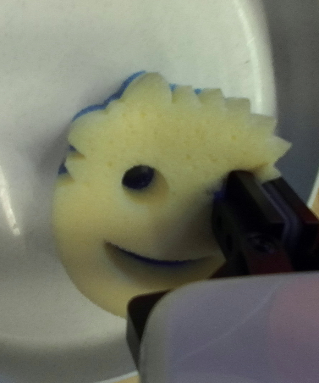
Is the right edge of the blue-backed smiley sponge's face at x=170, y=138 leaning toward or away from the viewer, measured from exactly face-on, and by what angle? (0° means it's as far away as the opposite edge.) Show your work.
Normal (right, down, forward): (0.11, 0.35, -0.93)
Result: 8° away from the viewer
